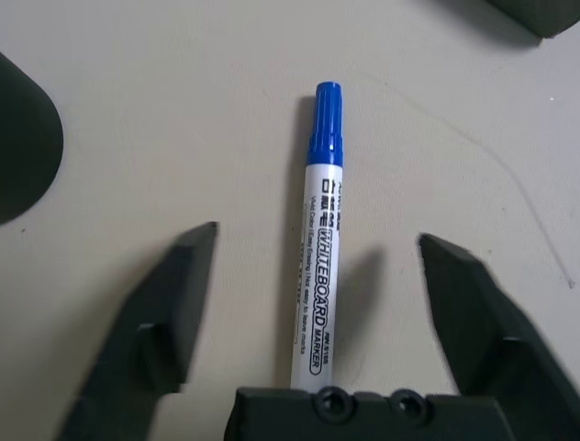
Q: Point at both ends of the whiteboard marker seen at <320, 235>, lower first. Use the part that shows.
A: <311, 391> and <330, 82>
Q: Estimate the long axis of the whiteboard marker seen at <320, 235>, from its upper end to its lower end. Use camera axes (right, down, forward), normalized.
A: x=-0.07, y=0.99, z=-0.14
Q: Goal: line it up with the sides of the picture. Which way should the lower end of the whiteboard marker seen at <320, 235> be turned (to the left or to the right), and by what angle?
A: turn it 4 deg to the right
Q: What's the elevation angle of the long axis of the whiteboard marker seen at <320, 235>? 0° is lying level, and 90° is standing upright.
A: 3 deg
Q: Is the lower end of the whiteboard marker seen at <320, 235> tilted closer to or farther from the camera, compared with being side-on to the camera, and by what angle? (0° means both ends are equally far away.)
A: 7 deg closer to the camera
